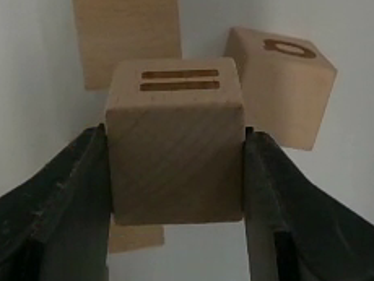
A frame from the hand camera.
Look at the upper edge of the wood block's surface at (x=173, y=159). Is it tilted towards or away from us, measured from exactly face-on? towards
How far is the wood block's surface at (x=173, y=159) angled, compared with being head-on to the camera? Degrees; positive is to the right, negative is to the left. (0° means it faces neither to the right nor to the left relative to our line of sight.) 0
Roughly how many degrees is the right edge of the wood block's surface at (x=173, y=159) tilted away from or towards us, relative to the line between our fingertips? 2° away
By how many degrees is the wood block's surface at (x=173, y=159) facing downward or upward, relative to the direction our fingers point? 24° up
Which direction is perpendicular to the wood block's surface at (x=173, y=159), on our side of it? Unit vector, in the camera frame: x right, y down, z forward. x=0.01, y=0.53, z=-0.85
